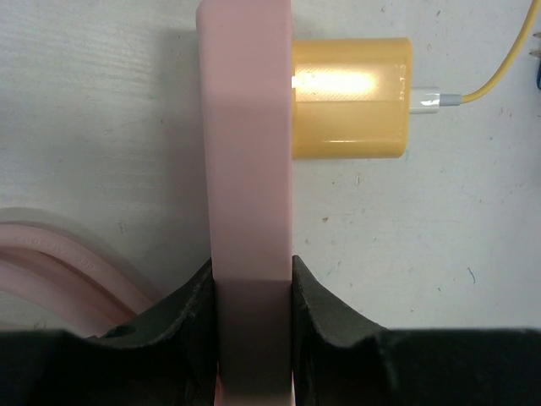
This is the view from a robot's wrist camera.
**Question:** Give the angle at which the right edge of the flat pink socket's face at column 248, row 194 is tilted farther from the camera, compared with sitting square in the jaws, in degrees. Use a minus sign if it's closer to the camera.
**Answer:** 2

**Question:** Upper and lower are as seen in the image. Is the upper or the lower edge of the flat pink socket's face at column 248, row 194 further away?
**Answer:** lower

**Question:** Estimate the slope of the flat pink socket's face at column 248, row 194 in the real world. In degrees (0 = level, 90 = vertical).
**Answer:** 28 degrees

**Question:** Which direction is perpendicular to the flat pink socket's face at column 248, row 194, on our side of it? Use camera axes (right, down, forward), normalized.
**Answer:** x=0.03, y=0.22, z=-0.98

